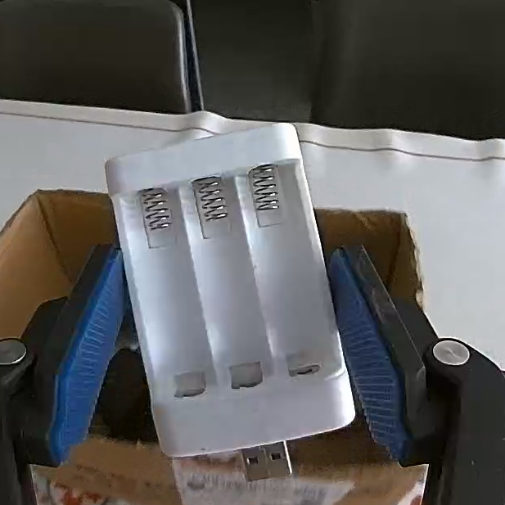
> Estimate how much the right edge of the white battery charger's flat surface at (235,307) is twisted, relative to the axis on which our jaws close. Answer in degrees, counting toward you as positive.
2
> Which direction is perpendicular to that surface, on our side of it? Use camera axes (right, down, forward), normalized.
(0.02, -0.14, -0.99)
